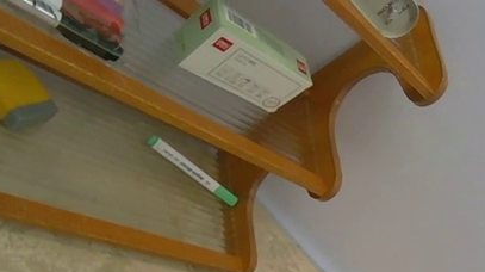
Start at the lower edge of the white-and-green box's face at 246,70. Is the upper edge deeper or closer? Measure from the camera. Closer
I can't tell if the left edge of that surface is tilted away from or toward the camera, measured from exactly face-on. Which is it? Toward the camera
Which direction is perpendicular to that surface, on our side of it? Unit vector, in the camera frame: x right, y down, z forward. (0.14, 0.83, -0.55)
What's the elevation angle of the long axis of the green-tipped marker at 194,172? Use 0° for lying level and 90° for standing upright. 1°
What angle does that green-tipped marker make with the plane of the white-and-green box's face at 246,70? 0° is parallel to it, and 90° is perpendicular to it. 22°
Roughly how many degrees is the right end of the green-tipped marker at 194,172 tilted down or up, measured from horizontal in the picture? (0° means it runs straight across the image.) 37° down
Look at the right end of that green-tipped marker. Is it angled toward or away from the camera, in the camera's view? Away from the camera
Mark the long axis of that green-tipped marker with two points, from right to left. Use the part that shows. 236,203 and 150,138
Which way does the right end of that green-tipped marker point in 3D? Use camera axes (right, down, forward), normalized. (0.70, 0.60, 0.38)
